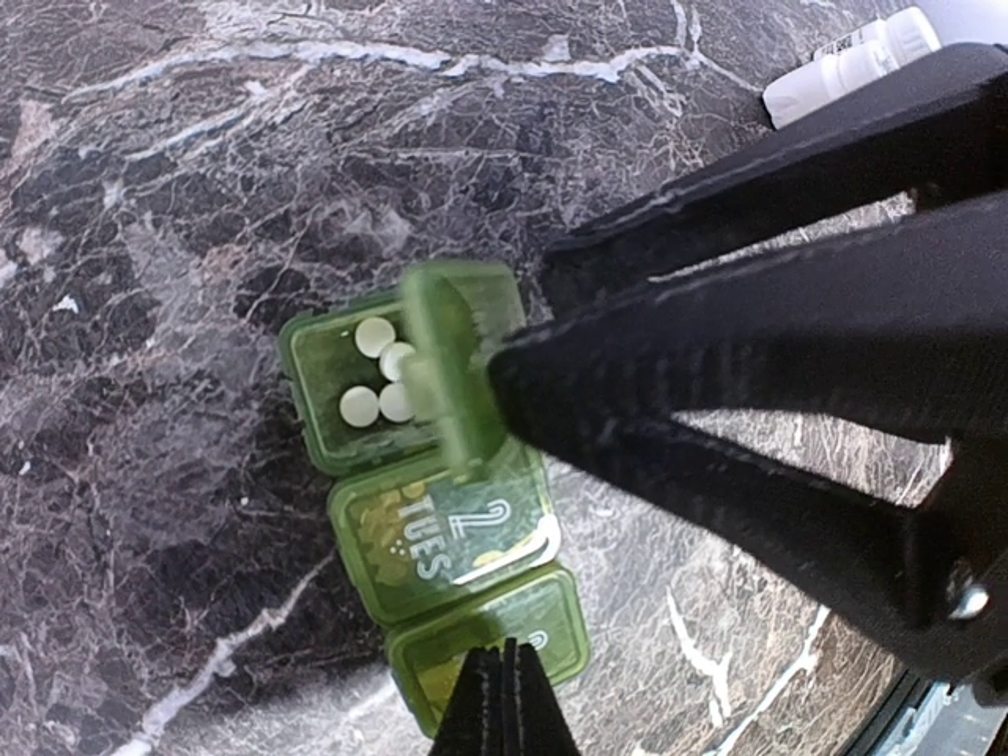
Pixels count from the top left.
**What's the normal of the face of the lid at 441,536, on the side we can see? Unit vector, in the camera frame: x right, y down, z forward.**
(0.39, -0.04, -0.92)

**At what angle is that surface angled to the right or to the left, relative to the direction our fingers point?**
25 degrees right

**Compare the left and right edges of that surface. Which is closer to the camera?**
Left

